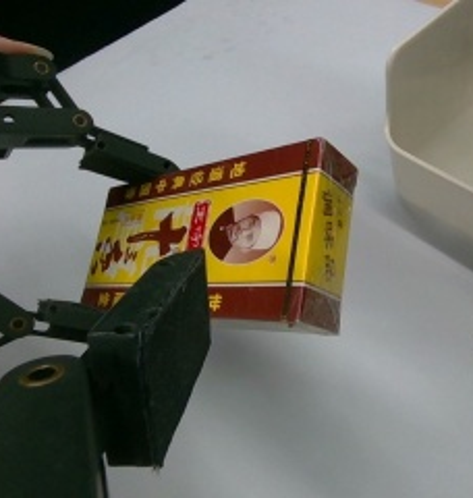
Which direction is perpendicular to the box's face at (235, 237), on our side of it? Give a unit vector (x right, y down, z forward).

x=-0.69, y=-0.28, z=-0.67

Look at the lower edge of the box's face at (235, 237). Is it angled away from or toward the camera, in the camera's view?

toward

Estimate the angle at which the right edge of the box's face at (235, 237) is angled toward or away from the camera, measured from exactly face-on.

toward by 46°

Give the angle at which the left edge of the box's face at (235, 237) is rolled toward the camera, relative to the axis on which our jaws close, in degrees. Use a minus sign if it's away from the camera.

-35

